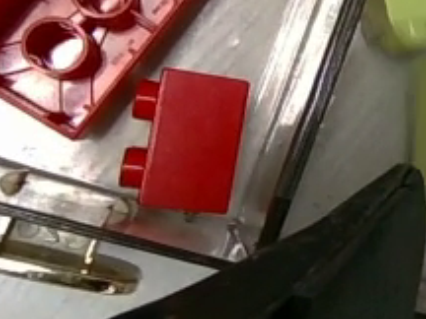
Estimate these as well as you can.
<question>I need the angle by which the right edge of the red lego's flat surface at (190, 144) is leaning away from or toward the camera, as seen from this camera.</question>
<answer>2 deg away</answer>
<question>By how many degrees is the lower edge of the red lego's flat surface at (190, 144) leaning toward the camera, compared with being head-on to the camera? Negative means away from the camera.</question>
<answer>1</answer>
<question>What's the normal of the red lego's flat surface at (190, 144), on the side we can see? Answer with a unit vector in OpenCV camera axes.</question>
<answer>x=0.06, y=0.01, z=-1.00</answer>
